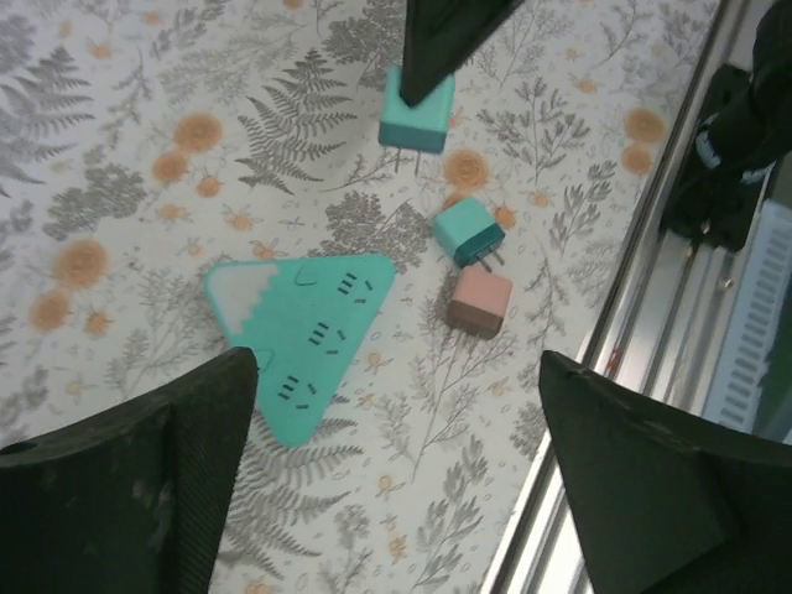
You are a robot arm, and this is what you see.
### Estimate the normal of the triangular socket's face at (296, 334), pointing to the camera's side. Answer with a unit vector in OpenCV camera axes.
x=0.24, y=-0.22, z=-0.94

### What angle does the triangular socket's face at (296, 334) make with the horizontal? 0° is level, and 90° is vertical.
11 degrees

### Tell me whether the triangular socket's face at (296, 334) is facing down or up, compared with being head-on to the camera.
up

